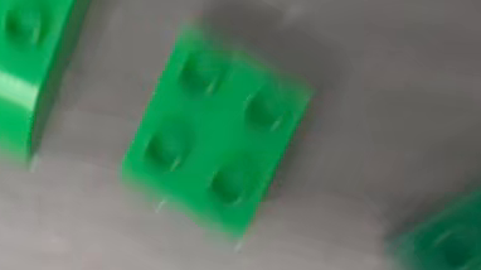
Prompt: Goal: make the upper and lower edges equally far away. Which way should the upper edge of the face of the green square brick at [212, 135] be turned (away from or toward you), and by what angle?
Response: turn it toward me by 6 deg

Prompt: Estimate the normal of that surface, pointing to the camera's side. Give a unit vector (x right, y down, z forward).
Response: [0.00, -0.10, -0.99]

